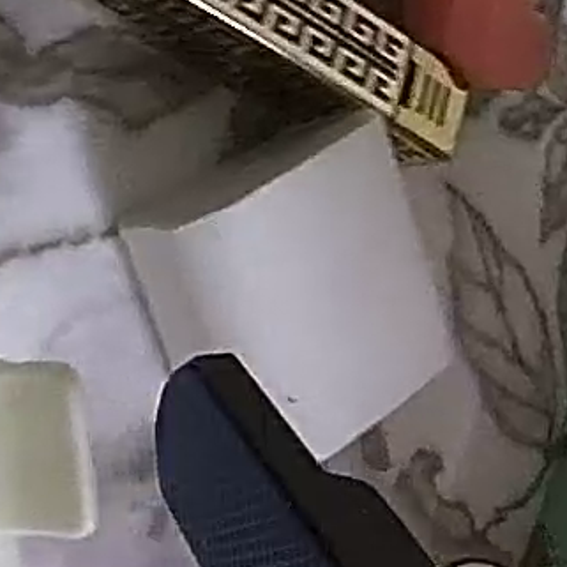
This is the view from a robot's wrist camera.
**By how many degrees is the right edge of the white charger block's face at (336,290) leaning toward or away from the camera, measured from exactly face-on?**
away by 41°

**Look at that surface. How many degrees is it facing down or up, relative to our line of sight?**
down by 3°

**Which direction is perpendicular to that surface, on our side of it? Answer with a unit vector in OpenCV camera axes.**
(0.61, 0.03, -0.79)

